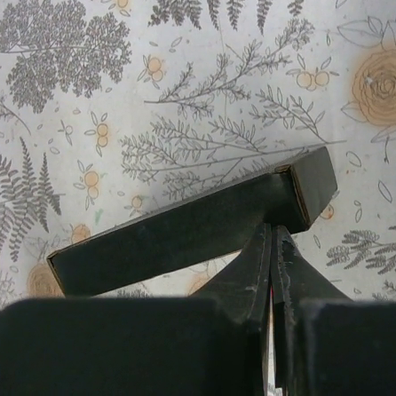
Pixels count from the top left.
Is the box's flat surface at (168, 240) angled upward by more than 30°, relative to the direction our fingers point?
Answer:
Yes.
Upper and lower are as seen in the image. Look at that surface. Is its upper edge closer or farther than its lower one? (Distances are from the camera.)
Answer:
Closer.
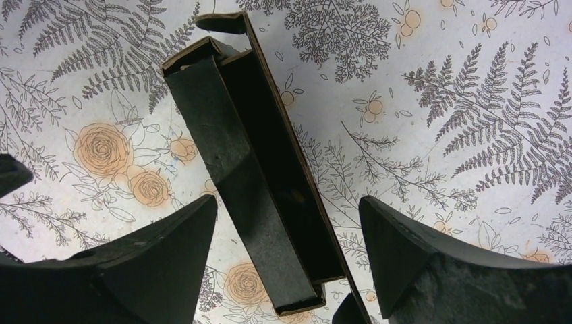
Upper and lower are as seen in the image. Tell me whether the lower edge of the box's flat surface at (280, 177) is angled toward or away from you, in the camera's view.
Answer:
Away from me.
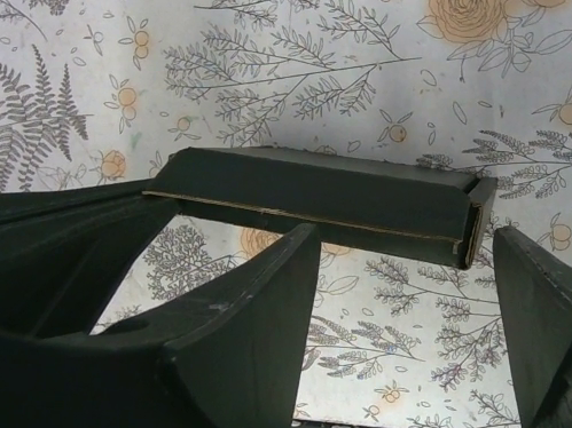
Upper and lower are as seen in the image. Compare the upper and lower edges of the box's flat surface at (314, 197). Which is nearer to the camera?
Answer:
The lower edge.
